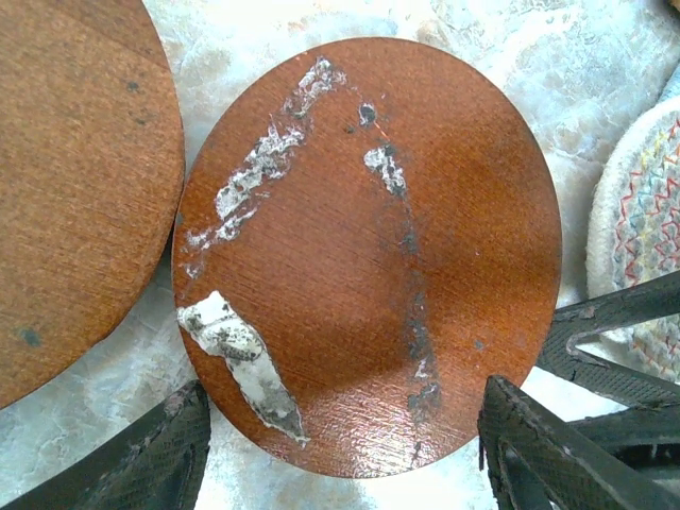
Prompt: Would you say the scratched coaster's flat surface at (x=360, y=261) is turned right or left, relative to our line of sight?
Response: right

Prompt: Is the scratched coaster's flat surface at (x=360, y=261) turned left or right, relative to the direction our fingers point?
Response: right

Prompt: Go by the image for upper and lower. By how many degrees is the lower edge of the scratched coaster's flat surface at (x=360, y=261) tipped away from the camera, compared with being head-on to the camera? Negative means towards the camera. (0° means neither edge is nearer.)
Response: 5

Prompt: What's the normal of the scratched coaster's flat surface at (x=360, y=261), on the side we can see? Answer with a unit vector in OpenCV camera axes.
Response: (0.37, 0.06, -0.93)

